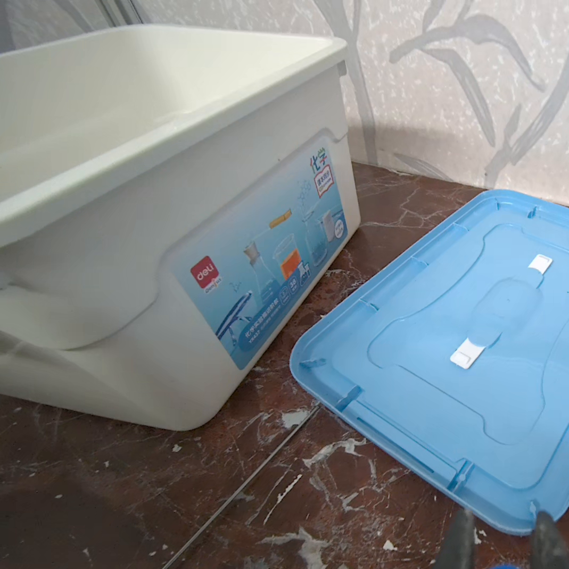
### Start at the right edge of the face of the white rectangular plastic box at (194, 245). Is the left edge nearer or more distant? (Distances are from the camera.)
Nearer.

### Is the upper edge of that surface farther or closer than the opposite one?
Closer.

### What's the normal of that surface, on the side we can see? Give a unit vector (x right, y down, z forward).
(0.82, 0.20, -0.54)

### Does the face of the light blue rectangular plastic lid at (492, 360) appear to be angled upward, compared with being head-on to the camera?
Yes.

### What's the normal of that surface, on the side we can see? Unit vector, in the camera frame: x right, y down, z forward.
(-0.33, -0.74, -0.58)

